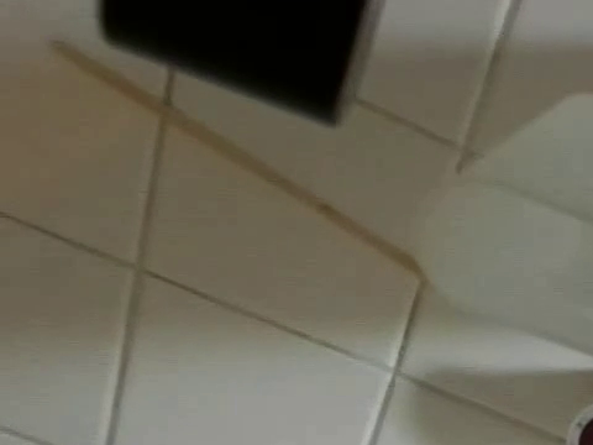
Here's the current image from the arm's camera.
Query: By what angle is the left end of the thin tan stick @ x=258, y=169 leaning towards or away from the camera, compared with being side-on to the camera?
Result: Away from the camera by 16°
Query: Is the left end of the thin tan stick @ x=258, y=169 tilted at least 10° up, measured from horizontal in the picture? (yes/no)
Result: Yes
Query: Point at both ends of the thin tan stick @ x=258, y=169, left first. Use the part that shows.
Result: x=53, y=42 and x=423, y=271
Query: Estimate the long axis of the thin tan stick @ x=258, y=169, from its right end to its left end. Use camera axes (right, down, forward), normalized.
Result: [-0.82, -0.52, 0.22]
